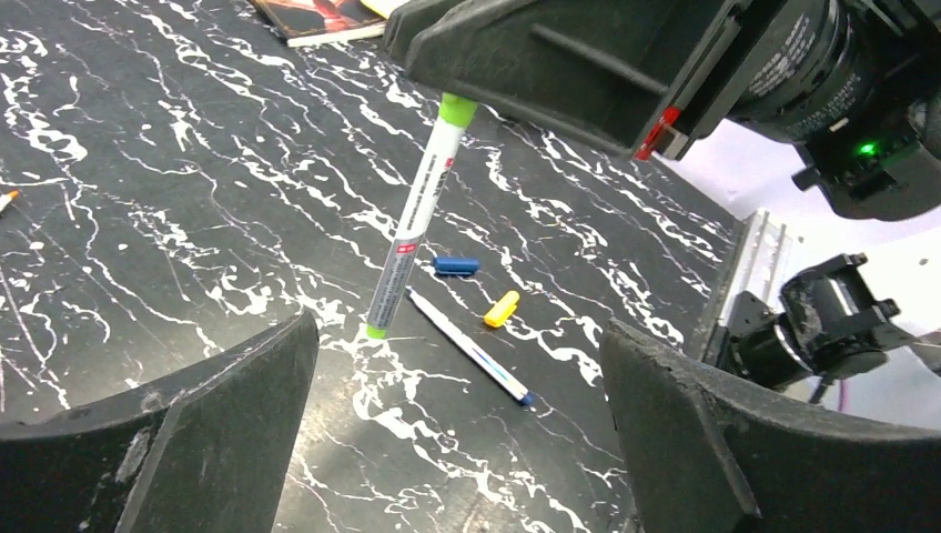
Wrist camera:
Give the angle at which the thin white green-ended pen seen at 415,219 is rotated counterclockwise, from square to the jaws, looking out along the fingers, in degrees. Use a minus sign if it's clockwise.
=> -21
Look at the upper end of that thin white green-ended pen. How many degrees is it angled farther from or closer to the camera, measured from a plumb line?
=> Farther from the camera by 16°
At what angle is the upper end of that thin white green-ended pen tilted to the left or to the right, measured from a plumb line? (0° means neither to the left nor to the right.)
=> To the left by 3°
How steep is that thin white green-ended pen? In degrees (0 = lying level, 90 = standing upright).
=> 74°
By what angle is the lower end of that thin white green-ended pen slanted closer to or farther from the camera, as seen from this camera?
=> Farther from the camera by 34°
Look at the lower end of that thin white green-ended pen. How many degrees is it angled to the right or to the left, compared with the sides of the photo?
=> To the left by 20°
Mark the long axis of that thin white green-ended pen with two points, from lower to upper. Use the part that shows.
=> 372,337 and 459,96
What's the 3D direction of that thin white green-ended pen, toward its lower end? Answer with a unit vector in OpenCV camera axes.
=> (-0.35, 0.75, 0.56)
